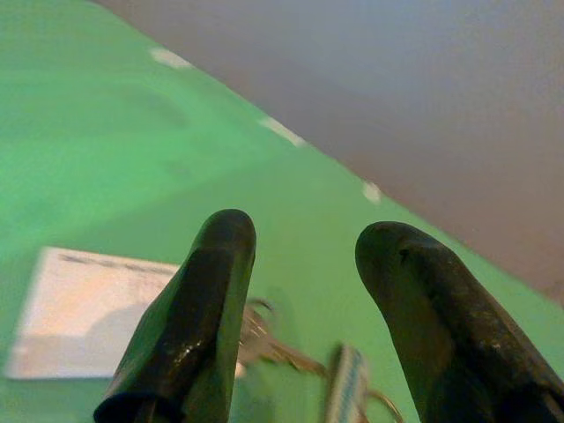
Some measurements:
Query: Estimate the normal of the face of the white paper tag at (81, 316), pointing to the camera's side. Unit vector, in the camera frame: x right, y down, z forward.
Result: [0.45, -0.73, -0.51]
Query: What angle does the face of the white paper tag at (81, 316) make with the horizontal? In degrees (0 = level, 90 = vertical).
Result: 1°
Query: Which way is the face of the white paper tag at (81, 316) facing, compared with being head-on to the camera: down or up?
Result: up
